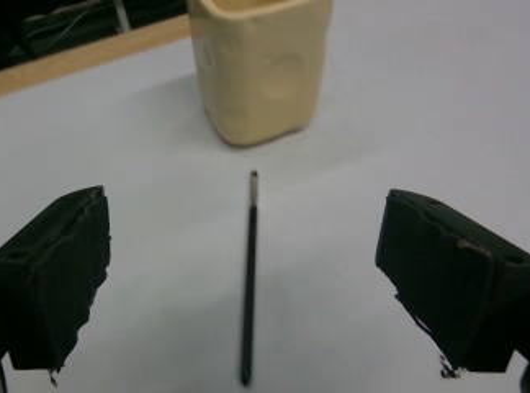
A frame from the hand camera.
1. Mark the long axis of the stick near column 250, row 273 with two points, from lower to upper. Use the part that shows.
column 245, row 387 and column 254, row 171
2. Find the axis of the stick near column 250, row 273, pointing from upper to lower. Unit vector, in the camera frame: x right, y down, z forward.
(-0.01, 0.80, -0.59)
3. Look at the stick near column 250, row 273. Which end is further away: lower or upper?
the upper end
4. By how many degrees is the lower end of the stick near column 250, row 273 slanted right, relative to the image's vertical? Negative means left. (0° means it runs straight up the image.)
-2
